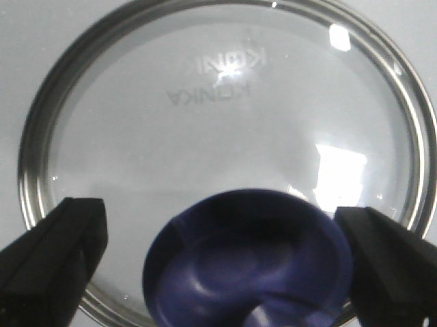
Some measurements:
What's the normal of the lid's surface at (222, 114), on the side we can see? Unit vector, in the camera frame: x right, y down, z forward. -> (0.03, 0.35, -0.93)
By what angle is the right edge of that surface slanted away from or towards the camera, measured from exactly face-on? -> away from the camera by 2°
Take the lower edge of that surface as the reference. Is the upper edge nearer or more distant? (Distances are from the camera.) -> nearer
